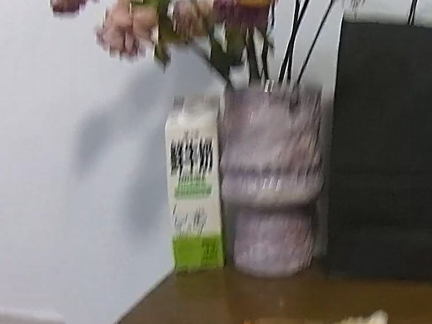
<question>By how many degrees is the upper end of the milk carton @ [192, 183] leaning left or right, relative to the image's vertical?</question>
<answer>left by 4 degrees</answer>
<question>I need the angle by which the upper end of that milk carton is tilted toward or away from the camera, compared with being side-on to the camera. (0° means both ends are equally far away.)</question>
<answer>toward by 6 degrees</answer>
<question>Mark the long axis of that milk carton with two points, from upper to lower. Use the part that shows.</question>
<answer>[189, 97] and [200, 270]</answer>
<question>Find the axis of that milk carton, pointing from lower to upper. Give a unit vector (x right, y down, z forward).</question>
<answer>[-0.07, -1.00, -0.07]</answer>
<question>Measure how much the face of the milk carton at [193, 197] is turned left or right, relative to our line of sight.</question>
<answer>left by 10 degrees</answer>
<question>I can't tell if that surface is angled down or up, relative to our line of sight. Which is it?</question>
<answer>down</answer>
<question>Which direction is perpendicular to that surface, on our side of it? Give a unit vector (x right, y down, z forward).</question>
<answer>[-0.13, 0.08, -0.99]</answer>
